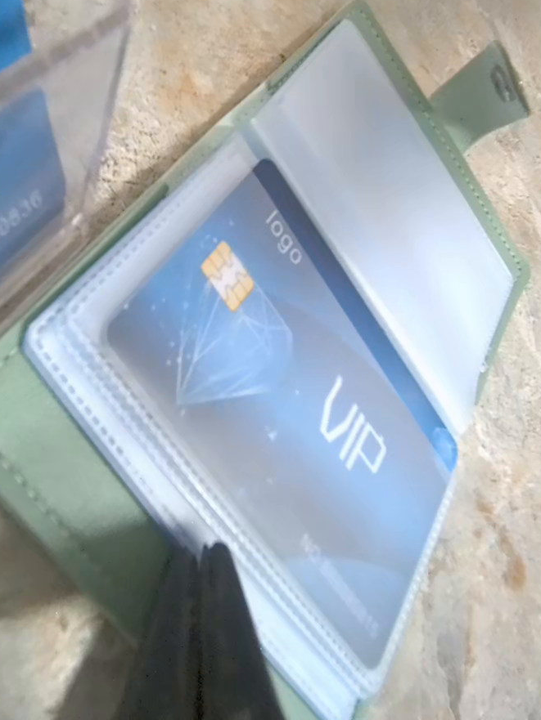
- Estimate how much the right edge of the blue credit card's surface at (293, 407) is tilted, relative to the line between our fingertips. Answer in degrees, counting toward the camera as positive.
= -33
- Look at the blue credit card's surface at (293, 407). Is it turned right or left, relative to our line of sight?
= Right.
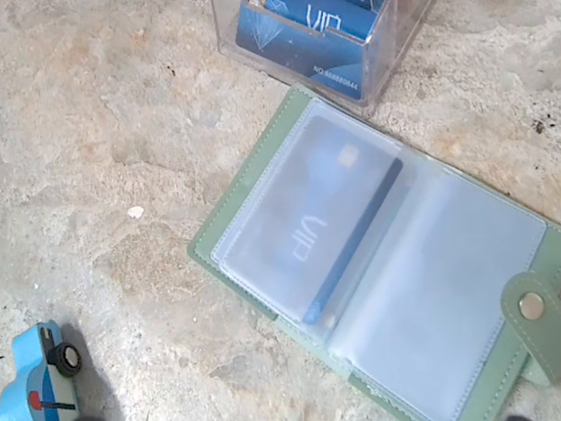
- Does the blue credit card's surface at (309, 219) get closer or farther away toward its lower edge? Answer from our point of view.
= Closer.
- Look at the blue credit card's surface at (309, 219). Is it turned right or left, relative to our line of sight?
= Left.
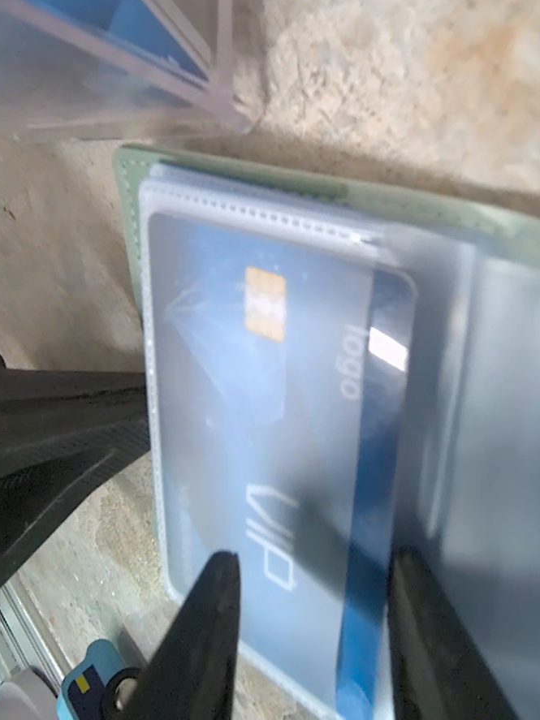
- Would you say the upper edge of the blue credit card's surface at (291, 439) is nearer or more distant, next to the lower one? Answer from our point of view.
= Nearer.
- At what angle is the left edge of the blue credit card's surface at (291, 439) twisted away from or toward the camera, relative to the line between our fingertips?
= 35° away from the camera.
